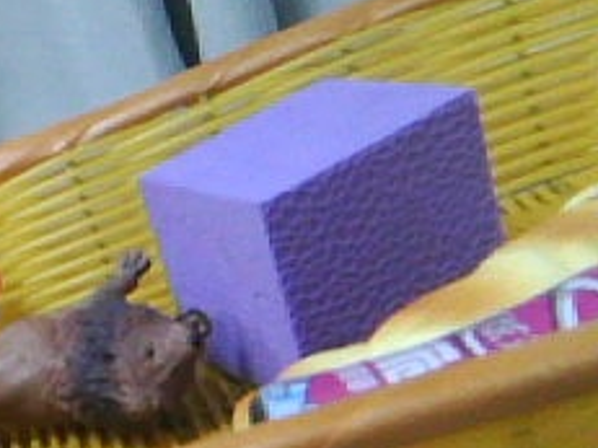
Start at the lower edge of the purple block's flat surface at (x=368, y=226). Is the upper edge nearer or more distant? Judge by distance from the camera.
Nearer.
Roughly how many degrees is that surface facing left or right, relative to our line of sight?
36° right.
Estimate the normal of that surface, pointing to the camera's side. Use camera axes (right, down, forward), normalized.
x=0.54, y=0.17, z=-0.82
